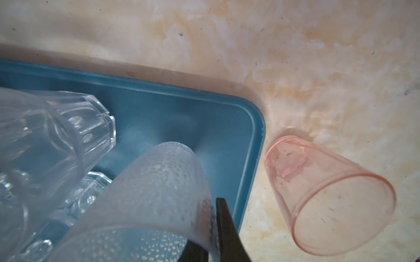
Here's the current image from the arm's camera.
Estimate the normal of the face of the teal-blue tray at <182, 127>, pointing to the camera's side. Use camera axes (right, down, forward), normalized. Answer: (0.06, 0.36, -0.93)
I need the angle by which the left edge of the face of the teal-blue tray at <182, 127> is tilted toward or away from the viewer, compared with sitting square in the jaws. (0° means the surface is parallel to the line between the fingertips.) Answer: 4° toward
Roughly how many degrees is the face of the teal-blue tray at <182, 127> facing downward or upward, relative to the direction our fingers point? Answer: 6° up
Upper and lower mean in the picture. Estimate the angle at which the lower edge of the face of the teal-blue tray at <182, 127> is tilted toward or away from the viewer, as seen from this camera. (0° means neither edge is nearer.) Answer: 20° away
